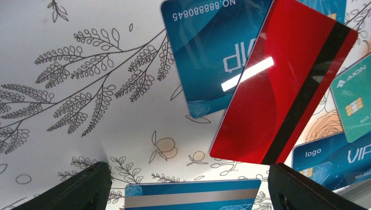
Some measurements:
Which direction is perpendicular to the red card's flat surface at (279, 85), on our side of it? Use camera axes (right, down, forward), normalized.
x=0.19, y=0.38, z=-0.90
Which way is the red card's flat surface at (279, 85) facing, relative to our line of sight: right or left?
Right
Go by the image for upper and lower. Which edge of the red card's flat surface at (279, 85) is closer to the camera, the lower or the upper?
The upper edge
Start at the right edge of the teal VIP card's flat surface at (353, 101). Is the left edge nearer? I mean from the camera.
Yes
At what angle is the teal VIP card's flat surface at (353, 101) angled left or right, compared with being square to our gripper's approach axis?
Right by 12 deg
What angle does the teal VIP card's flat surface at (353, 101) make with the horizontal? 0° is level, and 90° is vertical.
0 deg
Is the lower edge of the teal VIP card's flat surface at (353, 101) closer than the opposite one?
No
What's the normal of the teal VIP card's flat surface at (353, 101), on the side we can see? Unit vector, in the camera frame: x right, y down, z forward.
x=0.19, y=0.38, z=-0.91
